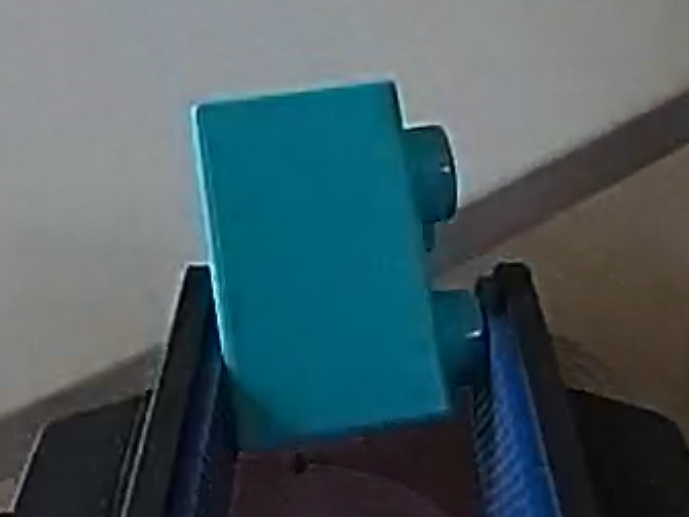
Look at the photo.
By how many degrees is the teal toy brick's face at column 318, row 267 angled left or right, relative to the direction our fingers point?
6° right
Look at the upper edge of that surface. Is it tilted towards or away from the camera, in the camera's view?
away
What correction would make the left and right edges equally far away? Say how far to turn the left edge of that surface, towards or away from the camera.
turn it 4° away from the camera
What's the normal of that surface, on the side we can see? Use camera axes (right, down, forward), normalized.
(0.08, -0.16, -0.98)
